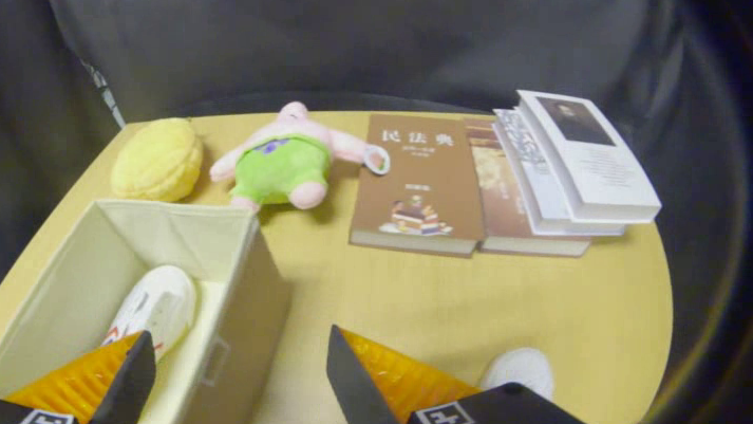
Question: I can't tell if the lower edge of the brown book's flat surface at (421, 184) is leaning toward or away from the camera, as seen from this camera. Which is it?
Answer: toward the camera

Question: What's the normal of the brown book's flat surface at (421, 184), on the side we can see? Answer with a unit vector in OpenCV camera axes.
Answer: x=0.02, y=-0.64, z=-0.76

